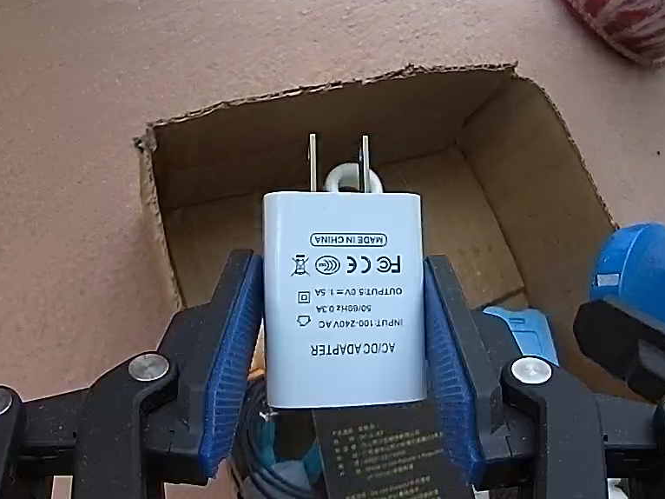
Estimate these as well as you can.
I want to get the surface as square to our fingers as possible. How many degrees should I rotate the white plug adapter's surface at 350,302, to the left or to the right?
Turn it left by 10°
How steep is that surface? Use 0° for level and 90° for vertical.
17°
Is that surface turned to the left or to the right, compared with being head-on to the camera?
Right
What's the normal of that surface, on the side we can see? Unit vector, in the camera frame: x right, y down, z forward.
[0.16, -0.06, -0.99]
